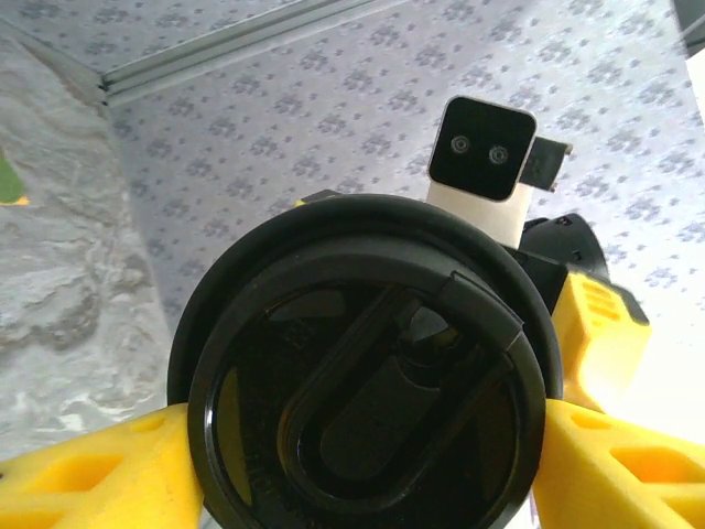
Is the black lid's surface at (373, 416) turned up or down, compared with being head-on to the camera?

down

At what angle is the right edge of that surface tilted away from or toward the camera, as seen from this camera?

toward by 1°

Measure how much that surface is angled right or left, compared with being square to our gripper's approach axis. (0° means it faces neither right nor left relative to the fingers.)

left by 2°

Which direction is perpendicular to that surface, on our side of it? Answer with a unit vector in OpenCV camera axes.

x=-0.06, y=0.11, z=-0.99

